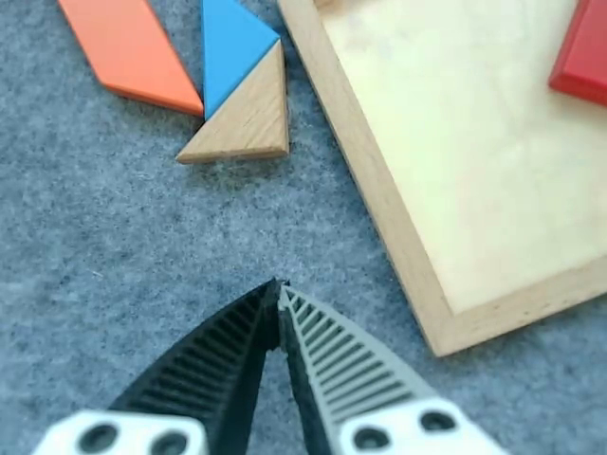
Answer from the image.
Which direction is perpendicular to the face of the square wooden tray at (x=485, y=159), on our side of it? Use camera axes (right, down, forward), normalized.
x=-0.11, y=-0.07, z=-0.99

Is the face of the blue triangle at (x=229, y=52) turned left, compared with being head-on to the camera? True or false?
true

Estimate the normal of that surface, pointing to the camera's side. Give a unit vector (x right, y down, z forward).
x=-0.09, y=-0.06, z=-0.99

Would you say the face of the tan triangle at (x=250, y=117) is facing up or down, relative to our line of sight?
up

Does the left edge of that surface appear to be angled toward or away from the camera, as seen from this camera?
away

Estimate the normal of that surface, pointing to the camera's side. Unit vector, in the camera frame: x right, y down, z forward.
x=-0.12, y=-0.11, z=-0.99

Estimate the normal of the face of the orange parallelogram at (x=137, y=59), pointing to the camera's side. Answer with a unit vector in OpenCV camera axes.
x=-0.08, y=-0.07, z=-0.99

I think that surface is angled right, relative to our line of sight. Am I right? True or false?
false

